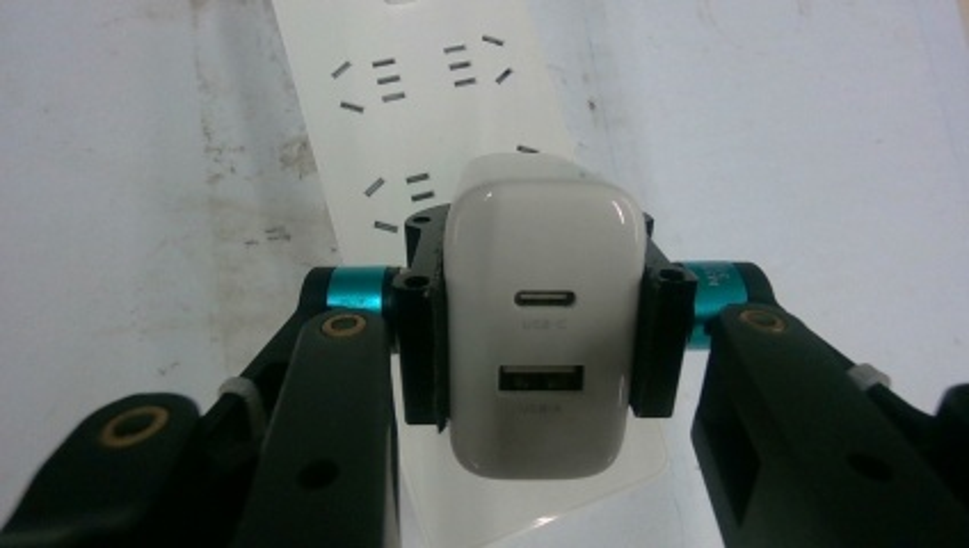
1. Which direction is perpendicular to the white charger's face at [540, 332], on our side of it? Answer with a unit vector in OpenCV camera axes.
(0.01, 0.27, -0.96)
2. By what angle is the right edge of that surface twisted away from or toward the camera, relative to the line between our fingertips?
0 deg.
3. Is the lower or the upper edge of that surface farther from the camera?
The lower edge.
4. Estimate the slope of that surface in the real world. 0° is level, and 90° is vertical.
25 deg.
